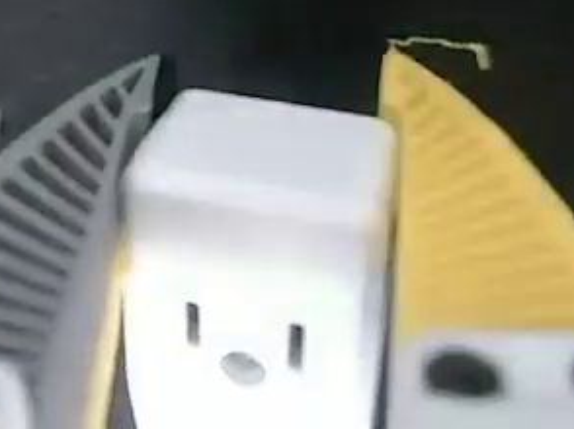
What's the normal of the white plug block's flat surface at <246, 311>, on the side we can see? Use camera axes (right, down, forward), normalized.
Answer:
(-0.19, 0.58, -0.79)
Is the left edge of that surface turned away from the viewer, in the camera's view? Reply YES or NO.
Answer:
YES
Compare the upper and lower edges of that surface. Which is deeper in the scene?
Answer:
the lower edge
